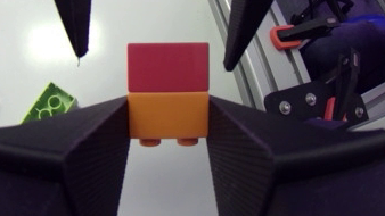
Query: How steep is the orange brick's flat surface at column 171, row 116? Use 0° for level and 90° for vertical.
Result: 32°
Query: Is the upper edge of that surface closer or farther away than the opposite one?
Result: closer
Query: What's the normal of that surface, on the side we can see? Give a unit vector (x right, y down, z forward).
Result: x=0.09, y=0.26, z=-0.96
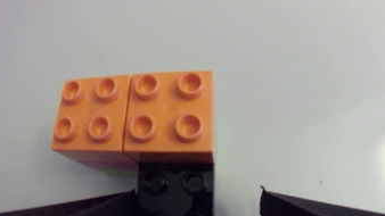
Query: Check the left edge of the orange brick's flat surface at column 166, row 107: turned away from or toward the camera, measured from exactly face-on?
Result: away from the camera
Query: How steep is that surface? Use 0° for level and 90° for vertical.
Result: 3°
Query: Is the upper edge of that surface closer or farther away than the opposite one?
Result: farther away
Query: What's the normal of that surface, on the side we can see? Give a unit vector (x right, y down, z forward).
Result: x=-0.10, y=-0.35, z=-0.93
